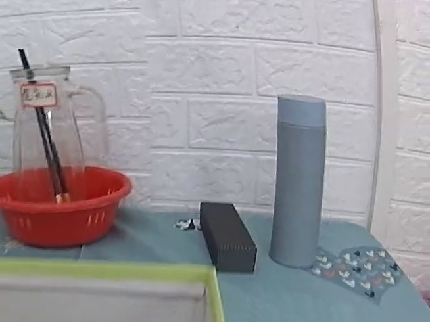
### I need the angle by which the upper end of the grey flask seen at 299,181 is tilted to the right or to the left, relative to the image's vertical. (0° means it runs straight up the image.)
right by 3 degrees

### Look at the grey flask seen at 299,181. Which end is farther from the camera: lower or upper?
lower

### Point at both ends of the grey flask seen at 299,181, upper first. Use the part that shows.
299,96 and 292,267

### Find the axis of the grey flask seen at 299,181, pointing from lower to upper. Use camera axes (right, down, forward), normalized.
[0.01, -0.98, -0.20]

